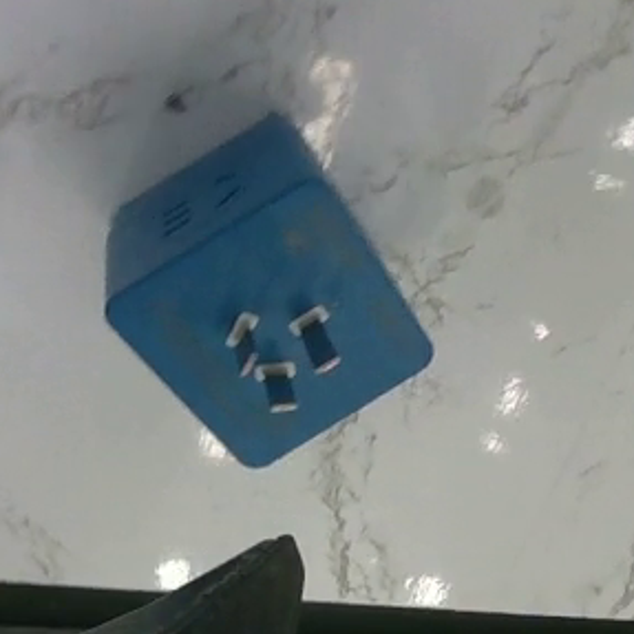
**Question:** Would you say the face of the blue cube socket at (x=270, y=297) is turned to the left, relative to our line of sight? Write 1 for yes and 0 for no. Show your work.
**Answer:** Normal (right, down, forward): [0.17, 0.42, -0.89]
Result: 0

